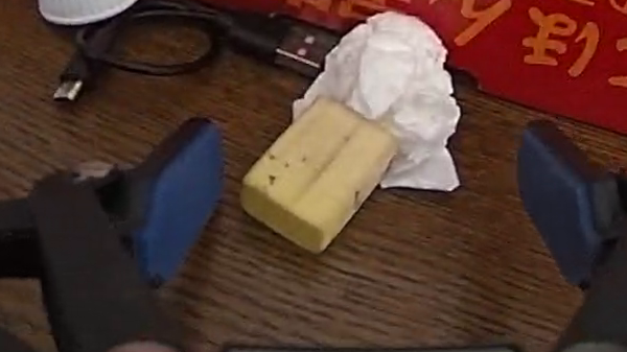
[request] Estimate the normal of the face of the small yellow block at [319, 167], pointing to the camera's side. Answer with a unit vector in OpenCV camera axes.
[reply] [0.11, -0.57, -0.82]
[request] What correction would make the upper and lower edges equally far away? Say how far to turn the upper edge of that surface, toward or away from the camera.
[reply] turn it toward the camera by 35°
